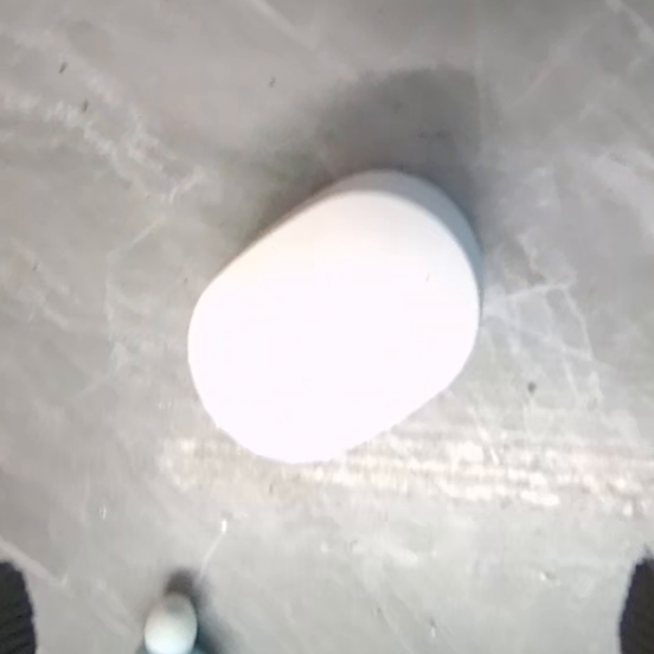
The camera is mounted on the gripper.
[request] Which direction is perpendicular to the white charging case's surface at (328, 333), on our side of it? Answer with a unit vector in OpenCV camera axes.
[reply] x=-0.23, y=0.41, z=-0.88
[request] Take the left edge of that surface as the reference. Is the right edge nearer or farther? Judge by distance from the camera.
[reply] nearer
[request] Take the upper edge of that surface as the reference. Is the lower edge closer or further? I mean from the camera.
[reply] further
